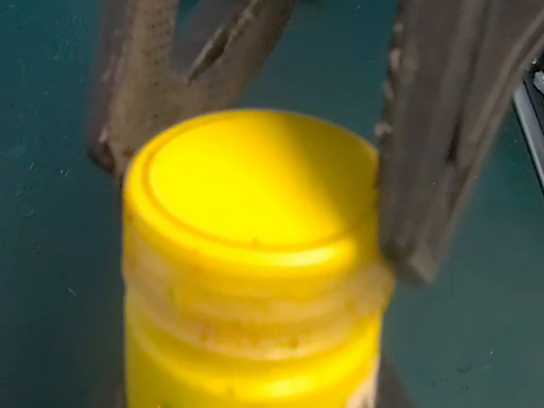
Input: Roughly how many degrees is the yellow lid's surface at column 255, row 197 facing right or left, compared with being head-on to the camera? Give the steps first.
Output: Normal (right, down, forward): x=0.07, y=-0.76, z=-0.64
Result: 5 deg right
